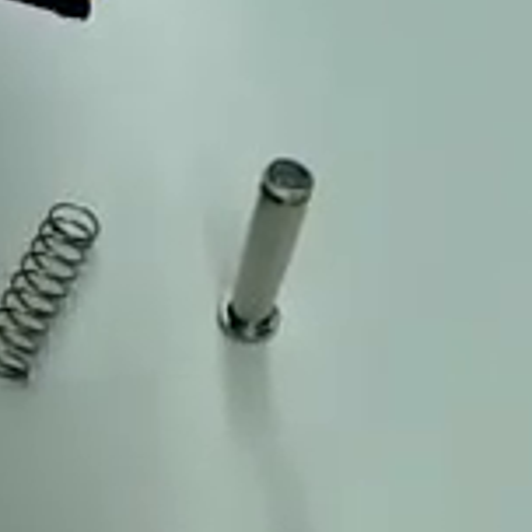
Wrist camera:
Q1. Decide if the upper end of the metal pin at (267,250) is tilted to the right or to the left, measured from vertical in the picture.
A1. right

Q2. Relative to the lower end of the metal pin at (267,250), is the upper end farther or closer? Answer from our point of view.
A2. closer

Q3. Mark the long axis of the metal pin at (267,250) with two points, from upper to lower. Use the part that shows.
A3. (293,160) and (240,340)

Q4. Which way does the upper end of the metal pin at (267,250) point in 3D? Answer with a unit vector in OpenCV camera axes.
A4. x=0.18, y=-0.58, z=-0.80

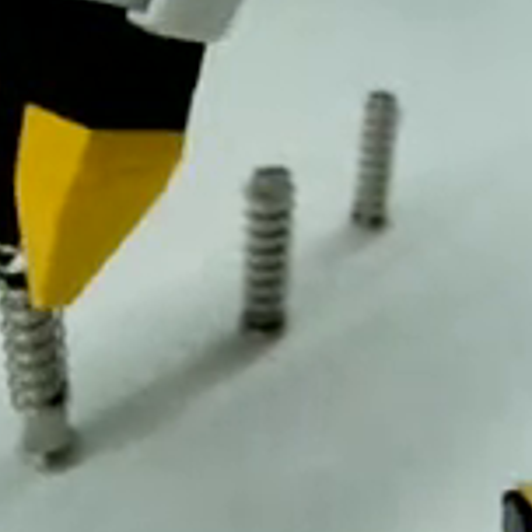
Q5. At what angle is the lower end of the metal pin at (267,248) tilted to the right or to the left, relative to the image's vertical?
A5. 2° left

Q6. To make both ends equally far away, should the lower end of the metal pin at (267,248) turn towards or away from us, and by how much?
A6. turn it 31° towards us

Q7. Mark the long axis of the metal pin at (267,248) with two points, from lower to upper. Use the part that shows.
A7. (264,331) and (270,165)

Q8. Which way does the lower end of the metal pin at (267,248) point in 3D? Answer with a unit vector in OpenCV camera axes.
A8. x=-0.03, y=0.85, z=0.53

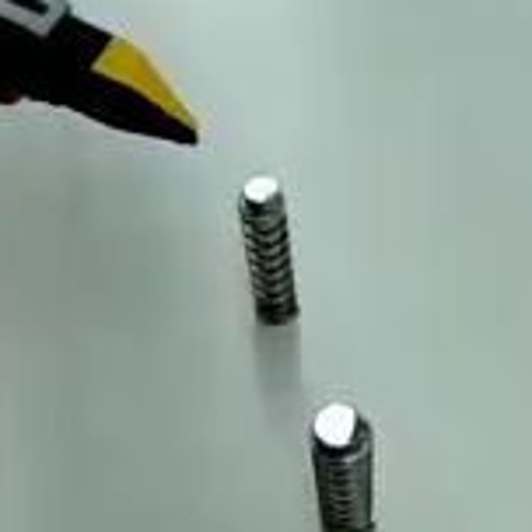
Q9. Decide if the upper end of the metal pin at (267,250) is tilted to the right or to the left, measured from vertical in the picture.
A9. left

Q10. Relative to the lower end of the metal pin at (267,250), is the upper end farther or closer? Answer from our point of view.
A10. closer

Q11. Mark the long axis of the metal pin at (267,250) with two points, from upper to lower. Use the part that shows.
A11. (258,176) and (279,324)

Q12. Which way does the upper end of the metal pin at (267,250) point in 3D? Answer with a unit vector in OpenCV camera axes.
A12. x=-0.11, y=-0.70, z=-0.71

